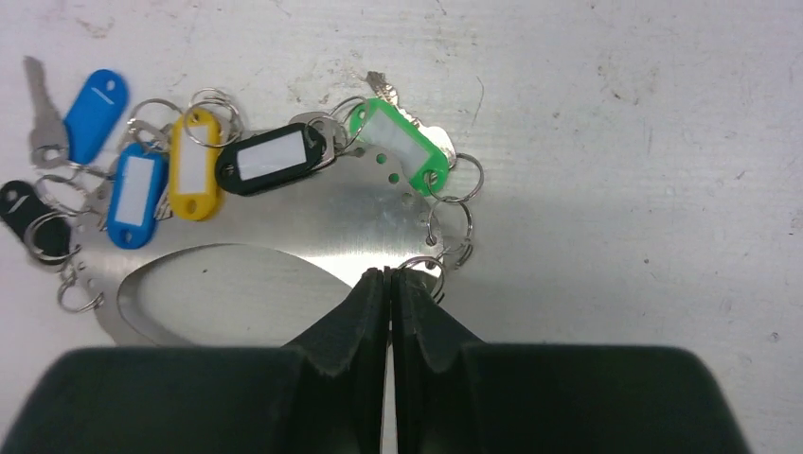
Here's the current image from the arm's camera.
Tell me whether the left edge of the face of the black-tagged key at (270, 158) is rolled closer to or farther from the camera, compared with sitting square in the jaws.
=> farther from the camera
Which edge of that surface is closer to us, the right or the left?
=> the right edge
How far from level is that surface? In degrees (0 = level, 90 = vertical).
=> 7°
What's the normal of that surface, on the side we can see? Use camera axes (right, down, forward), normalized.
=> (-0.13, -0.04, -0.99)
